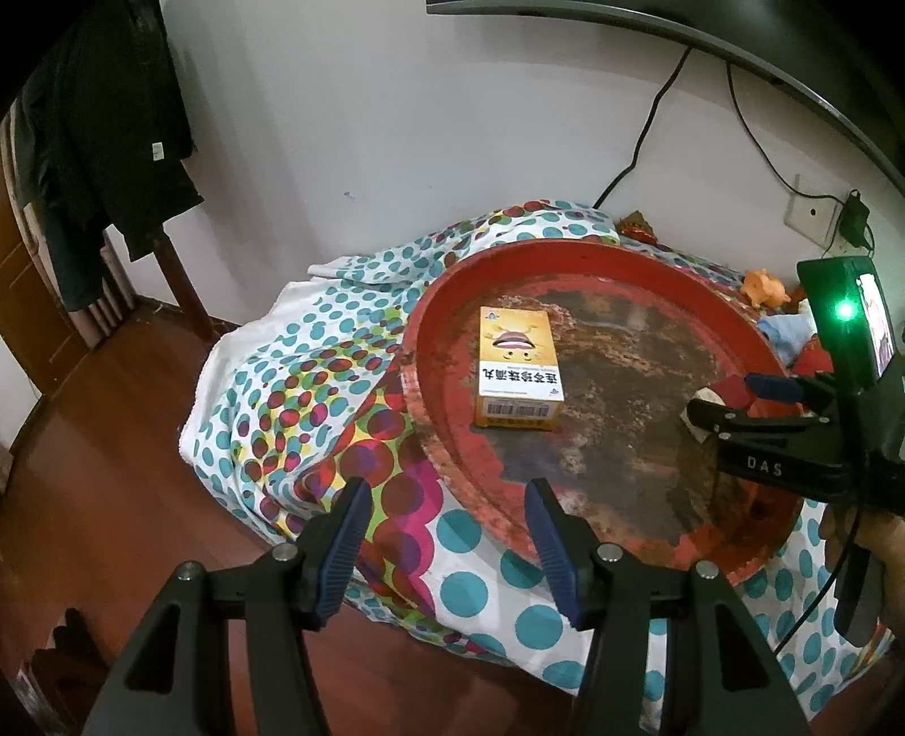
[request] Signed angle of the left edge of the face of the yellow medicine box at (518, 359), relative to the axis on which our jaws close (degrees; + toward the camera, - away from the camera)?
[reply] -1
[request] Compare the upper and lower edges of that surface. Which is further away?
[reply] the upper edge
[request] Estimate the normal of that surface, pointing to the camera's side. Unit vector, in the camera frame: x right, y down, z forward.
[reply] x=0.01, y=-0.69, z=-0.72
